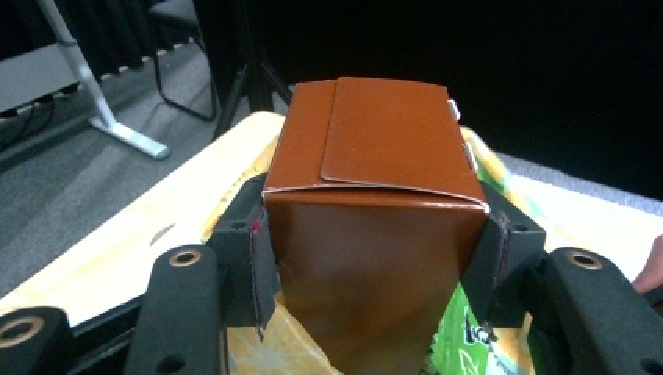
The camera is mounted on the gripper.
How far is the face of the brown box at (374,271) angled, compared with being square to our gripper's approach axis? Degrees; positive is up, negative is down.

-17

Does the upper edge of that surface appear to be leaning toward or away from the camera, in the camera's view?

Toward

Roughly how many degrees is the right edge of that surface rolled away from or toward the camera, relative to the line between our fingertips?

3 degrees toward

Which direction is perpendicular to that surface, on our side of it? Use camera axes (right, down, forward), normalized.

(-0.05, 0.57, -0.82)

